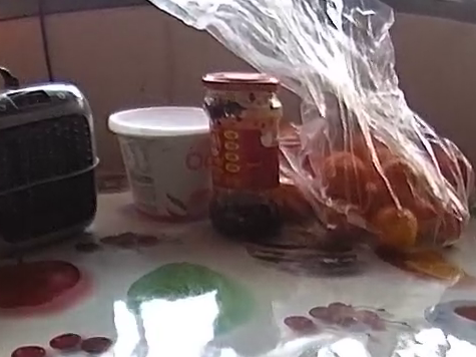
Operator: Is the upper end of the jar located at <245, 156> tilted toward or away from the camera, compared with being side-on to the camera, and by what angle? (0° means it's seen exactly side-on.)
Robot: Toward by 15 degrees
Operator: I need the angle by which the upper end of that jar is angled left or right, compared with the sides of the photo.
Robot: 0 degrees
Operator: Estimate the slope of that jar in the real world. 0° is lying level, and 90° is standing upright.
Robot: 88 degrees
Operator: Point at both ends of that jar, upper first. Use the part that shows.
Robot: <243, 72> and <243, 239>
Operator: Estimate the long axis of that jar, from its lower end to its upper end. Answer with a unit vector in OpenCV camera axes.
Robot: (0.04, -0.96, -0.28)
